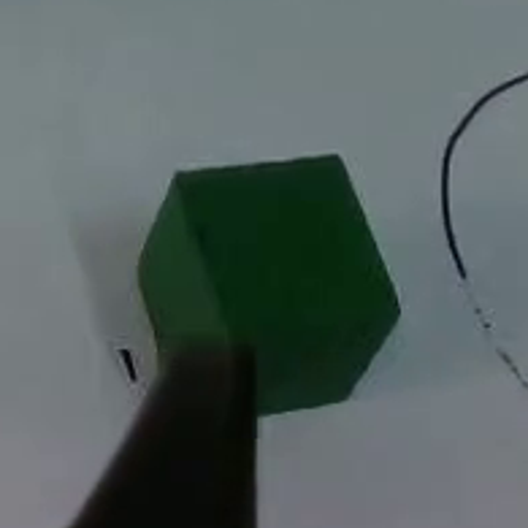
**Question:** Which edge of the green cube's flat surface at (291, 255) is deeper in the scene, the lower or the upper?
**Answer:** Upper.

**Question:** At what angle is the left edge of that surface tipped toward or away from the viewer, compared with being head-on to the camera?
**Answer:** 21 deg toward.

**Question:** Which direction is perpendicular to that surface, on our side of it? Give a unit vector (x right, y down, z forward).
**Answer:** [0.29, -0.52, -0.80]

